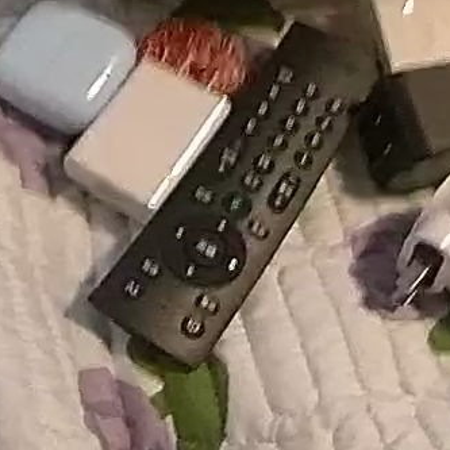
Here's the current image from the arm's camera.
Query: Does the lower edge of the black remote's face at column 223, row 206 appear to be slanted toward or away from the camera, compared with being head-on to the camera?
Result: Toward the camera
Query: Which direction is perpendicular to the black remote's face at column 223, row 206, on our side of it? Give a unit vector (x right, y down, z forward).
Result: x=0.20, y=-0.36, z=-0.91
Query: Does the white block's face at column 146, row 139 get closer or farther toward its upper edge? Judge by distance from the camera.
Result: Farther
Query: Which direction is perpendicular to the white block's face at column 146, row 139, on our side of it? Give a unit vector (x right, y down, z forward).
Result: x=0.12, y=-0.34, z=-0.93
